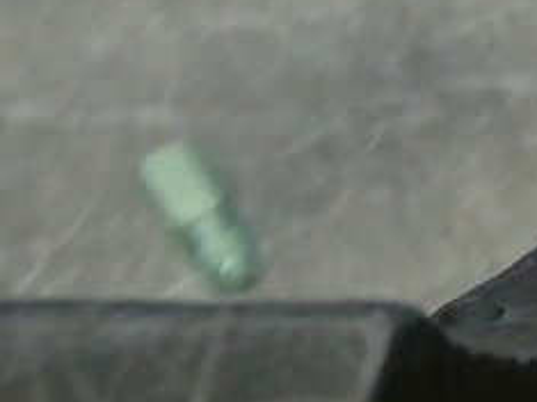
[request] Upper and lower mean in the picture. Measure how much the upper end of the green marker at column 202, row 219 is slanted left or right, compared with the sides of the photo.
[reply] 35° left.
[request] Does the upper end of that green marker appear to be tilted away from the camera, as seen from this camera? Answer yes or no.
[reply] Yes.
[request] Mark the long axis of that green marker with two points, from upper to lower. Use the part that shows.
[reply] column 155, row 150 and column 249, row 286
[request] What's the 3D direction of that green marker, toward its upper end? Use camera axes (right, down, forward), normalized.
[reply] [-0.47, -0.67, 0.58]
